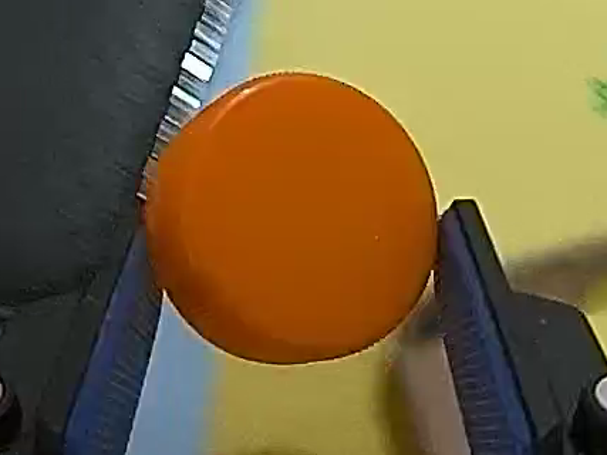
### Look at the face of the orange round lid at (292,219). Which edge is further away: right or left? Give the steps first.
Normal (right, down, forward): [0.23, 0.05, -0.97]
Result: Right

